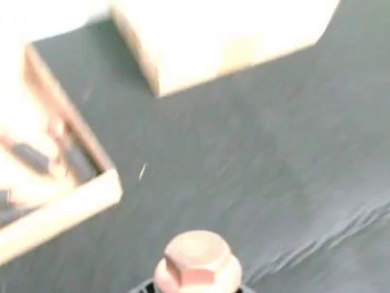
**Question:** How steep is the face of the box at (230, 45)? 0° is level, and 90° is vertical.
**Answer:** 89 deg

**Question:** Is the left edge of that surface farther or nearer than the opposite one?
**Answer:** Nearer

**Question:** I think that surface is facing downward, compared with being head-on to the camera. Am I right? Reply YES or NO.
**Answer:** YES

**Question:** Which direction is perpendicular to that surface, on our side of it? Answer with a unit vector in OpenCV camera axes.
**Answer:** [0.43, 0.79, -0.45]

